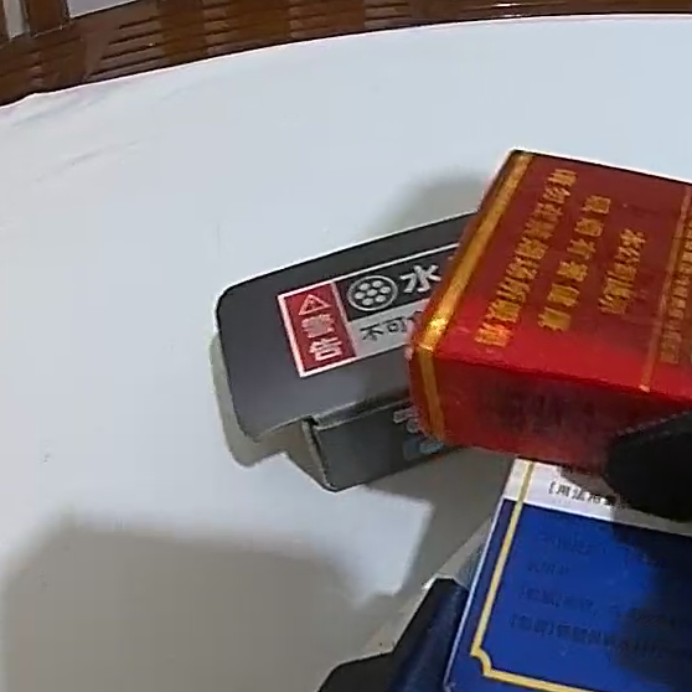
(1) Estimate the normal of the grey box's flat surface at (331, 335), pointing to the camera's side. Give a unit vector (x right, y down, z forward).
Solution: x=-0.16, y=-0.67, z=-0.72
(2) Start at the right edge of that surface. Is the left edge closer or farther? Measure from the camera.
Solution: Farther
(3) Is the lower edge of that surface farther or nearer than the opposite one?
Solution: Nearer
